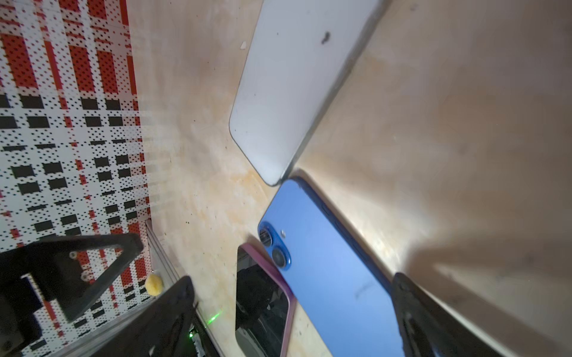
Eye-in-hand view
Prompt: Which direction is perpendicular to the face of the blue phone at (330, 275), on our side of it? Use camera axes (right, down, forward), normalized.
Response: x=-0.68, y=0.21, z=-0.71

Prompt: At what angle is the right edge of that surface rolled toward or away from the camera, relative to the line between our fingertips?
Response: 42 degrees toward the camera

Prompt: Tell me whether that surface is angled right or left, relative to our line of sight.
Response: left

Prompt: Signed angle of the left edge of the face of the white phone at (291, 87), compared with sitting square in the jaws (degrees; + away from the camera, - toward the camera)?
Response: 42

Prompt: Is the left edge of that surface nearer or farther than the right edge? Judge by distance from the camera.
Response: farther

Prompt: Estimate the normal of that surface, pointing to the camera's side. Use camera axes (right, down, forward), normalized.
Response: x=-0.67, y=0.22, z=-0.70

